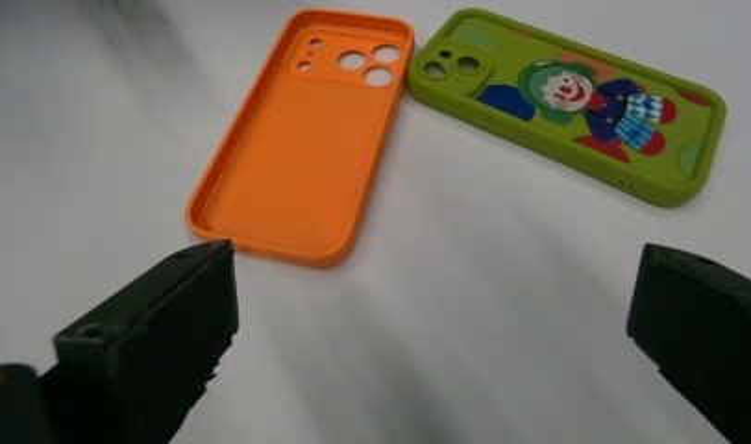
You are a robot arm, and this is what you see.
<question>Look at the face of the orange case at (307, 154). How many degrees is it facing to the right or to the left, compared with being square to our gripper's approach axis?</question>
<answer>3° to the left.</answer>
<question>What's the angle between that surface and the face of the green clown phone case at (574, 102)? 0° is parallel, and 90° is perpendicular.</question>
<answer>2°.</answer>
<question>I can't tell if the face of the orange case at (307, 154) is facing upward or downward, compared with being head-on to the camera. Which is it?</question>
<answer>Upward.</answer>
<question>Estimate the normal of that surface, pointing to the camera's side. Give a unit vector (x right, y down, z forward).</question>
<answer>(-0.06, -0.48, -0.88)</answer>
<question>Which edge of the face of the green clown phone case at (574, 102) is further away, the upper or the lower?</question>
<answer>The upper edge.</answer>
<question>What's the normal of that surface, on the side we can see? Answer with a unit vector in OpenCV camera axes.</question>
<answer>(-0.04, -0.49, -0.87)</answer>
